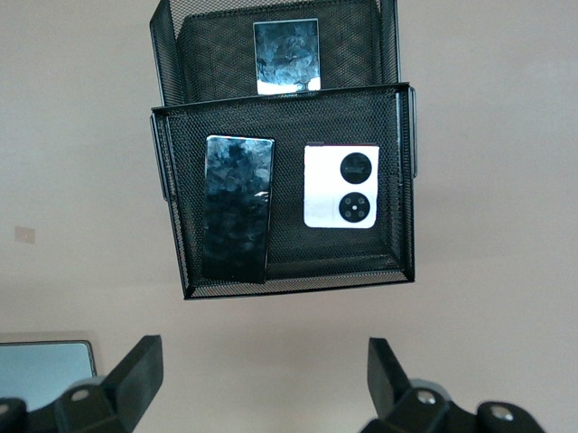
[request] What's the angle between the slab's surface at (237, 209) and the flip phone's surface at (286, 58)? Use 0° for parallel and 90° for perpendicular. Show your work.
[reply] Normal (right, down, forward): [-0.05, 0.20, -0.98]
Other normal: [-0.07, 0.29, -0.96]
Result: 5°
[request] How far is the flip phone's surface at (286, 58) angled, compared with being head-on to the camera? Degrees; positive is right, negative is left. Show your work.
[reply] Normal (right, down, forward): [-0.07, 0.29, -0.96]
Result: -4
